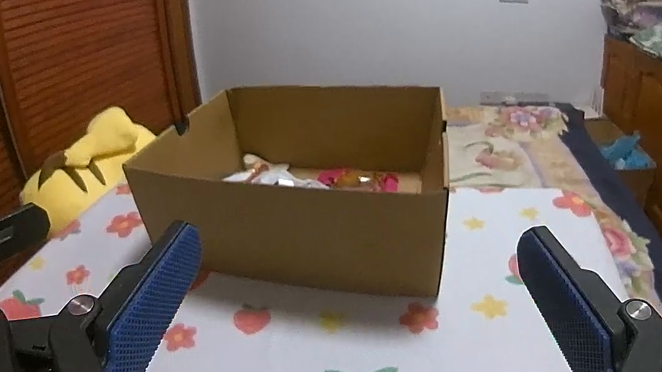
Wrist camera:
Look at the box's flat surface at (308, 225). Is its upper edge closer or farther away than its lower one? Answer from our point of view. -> closer
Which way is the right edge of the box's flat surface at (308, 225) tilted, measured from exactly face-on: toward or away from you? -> toward
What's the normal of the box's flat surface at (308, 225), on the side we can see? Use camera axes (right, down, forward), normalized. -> [-0.23, 0.58, -0.78]
